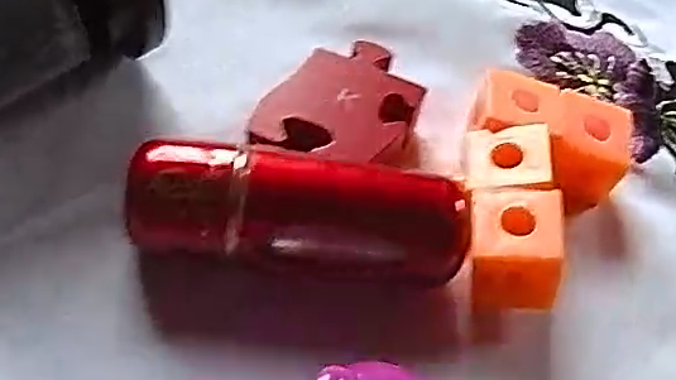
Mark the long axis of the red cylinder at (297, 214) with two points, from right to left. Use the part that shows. (470, 237) and (125, 192)
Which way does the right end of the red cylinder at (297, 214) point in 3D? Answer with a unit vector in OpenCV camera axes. [0.98, 0.14, 0.11]
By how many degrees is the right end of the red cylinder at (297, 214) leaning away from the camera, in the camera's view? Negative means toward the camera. 4
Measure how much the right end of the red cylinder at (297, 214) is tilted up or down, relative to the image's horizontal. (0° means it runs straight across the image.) down by 7°
